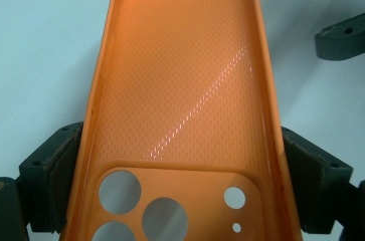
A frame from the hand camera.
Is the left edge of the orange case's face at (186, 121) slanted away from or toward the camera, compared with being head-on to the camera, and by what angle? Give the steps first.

Normal (right, down, forward): (0.05, -0.39, -0.92)
Result: Toward by 4 deg.

